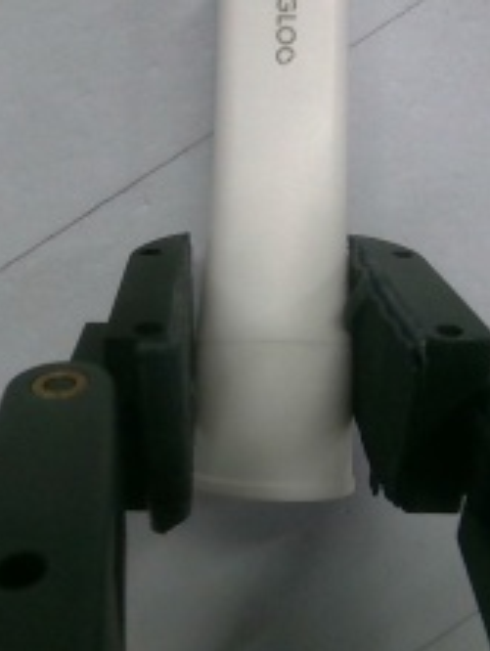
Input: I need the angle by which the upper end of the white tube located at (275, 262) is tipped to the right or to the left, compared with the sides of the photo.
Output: to the right by 2°
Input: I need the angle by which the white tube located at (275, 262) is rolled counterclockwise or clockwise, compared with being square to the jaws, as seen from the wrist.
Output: clockwise by 2°
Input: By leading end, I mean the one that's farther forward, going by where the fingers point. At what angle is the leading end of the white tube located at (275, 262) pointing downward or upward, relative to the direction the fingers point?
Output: upward by 74°
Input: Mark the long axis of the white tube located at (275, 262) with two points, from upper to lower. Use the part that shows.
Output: (284, 0) and (266, 499)
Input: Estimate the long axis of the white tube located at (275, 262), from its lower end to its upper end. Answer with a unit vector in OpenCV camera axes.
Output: [0.03, -1.00, 0.02]
